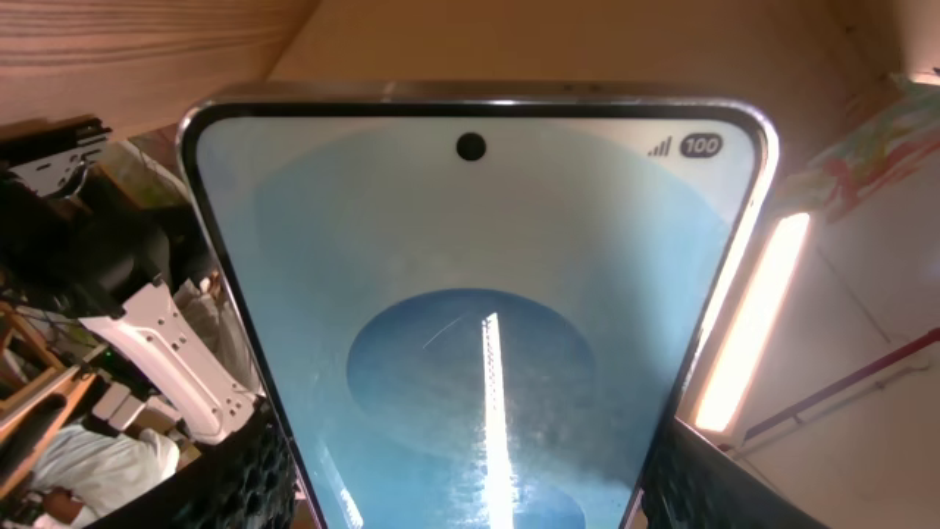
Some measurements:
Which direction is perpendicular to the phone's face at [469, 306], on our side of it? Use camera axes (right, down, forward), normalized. [-0.04, 0.53, -0.85]
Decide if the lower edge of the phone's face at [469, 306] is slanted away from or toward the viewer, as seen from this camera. Away from the viewer
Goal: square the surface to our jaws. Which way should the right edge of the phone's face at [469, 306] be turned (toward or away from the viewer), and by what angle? Turn it away from the viewer by 2°
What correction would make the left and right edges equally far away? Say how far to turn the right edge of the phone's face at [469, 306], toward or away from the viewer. Turn it away from the viewer by 3°
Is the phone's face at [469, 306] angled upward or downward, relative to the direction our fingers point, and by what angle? Downward by 6°
